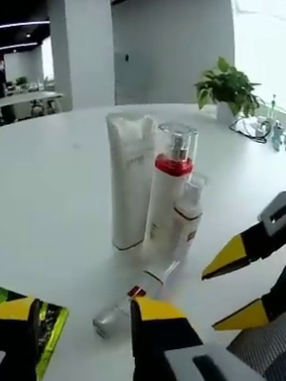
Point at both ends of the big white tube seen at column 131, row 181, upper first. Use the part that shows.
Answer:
column 132, row 113 and column 126, row 249
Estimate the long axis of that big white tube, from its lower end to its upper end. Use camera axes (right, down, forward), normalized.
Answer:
x=0.07, y=-0.87, z=-0.49
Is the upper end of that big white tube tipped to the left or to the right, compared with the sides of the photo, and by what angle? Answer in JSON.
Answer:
{"direction": "right", "degrees": 2}
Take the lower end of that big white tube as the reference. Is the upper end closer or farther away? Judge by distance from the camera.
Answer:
closer
